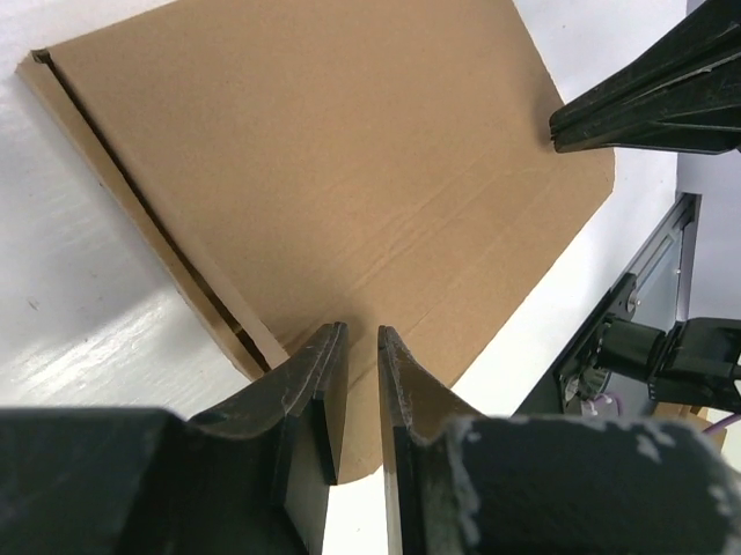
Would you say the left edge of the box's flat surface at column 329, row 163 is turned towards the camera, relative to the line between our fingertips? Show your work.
Normal (right, down, forward): x=0.47, y=-0.06, z=-0.88
Line between the fingertips: x=1.00, y=0.01, z=-0.02
Result: yes
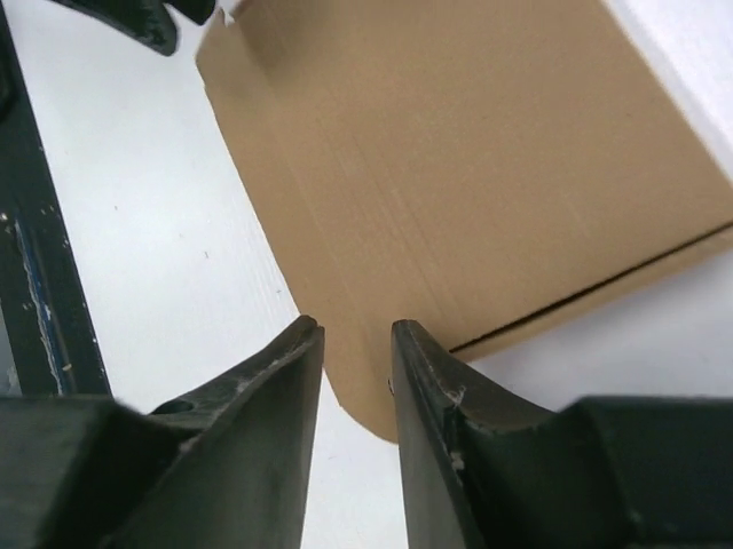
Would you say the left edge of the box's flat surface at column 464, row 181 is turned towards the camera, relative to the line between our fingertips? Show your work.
Normal (right, down, forward): x=-0.50, y=0.03, z=-0.86
Line between the fingertips: x=1.00, y=0.01, z=0.01
Result: no
